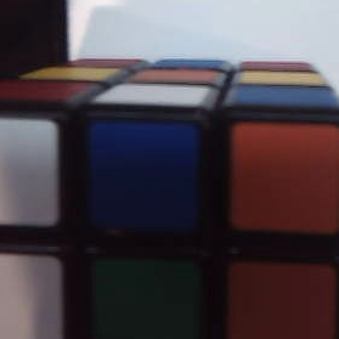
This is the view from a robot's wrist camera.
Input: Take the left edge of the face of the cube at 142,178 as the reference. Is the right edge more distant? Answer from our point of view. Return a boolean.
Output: false
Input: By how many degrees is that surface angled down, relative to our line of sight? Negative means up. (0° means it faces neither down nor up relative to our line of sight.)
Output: 19
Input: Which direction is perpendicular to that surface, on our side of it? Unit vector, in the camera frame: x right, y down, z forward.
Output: [-0.20, 0.30, -0.93]
